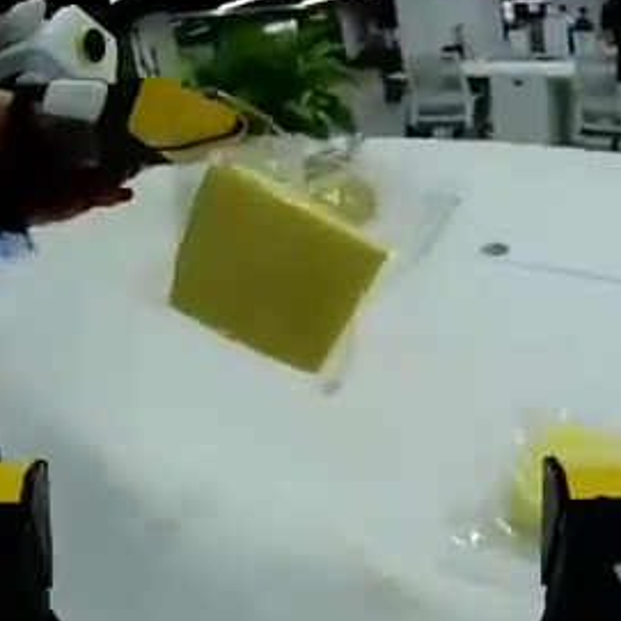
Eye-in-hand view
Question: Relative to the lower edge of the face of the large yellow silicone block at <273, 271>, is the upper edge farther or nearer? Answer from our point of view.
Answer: nearer

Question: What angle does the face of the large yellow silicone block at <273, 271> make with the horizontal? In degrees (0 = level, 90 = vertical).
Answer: 76°

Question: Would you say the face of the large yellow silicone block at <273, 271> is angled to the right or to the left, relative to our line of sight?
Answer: left

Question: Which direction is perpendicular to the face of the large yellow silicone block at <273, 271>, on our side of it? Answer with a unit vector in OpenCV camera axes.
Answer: (-0.18, 0.30, -0.94)

